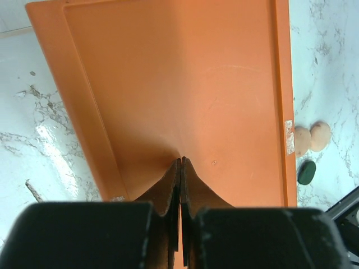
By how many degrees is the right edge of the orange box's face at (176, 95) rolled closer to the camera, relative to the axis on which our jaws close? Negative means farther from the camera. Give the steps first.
Normal (right, down, forward): [0.43, 0.22, -0.88]
Line between the fingertips: [1.00, -0.01, -0.02]
Result: -26
